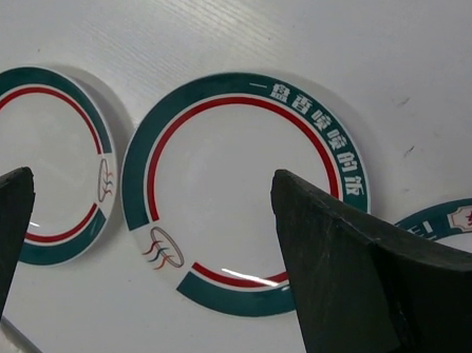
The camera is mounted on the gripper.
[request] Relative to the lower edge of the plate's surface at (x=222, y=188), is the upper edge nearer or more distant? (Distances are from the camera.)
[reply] nearer
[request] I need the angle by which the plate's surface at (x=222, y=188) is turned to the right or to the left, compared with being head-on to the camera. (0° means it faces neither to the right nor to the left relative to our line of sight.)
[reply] left by 16 degrees
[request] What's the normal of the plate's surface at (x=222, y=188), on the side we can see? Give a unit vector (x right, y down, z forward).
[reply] (-0.24, 0.16, -0.96)
